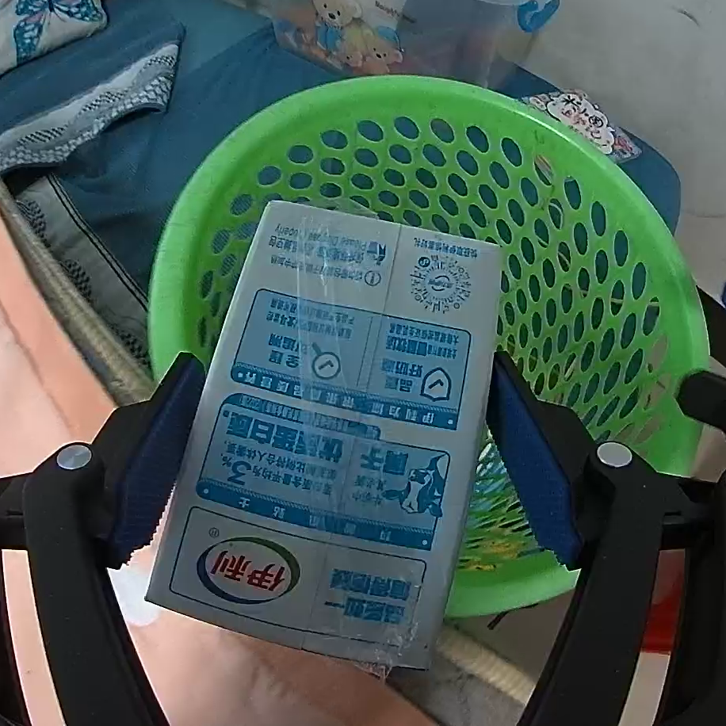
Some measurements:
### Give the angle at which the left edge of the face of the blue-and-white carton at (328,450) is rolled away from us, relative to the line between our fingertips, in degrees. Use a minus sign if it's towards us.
1

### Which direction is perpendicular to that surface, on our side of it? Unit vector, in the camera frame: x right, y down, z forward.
(0.04, -0.29, -0.96)

